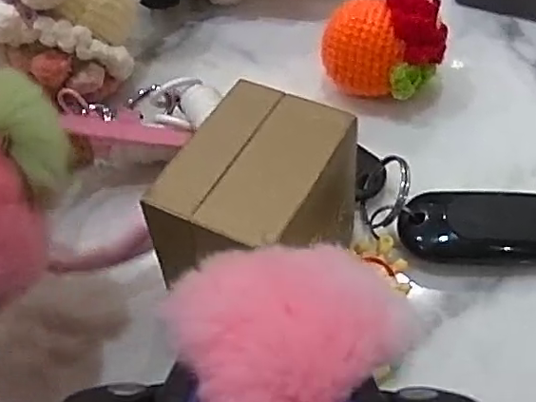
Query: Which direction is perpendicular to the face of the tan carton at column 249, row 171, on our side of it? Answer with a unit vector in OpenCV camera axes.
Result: [-0.08, -0.63, -0.77]
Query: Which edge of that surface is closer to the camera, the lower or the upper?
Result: lower
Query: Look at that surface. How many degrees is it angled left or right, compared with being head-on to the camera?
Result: 7 degrees left
